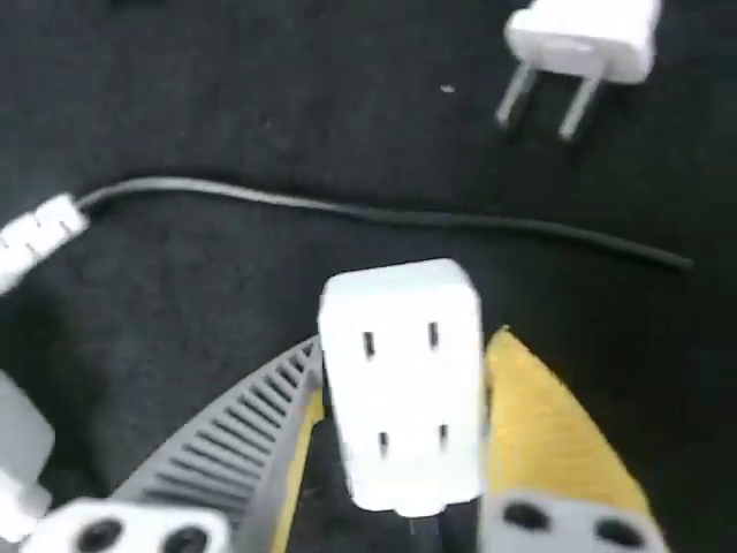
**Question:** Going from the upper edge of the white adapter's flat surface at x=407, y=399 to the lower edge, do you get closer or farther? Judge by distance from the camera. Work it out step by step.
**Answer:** Normal (right, down, forward): [0.02, 0.28, -0.96]
Result: farther

